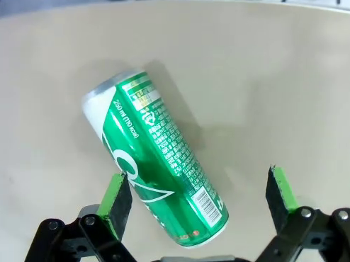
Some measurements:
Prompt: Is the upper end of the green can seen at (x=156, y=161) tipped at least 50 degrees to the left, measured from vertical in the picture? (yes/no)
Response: no

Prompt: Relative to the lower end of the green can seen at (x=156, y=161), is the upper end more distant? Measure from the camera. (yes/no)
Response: no

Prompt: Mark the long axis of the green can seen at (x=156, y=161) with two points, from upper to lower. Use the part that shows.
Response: (x=109, y=79) and (x=208, y=241)

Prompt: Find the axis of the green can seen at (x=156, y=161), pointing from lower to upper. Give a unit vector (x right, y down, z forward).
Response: x=-0.48, y=-0.86, z=-0.19

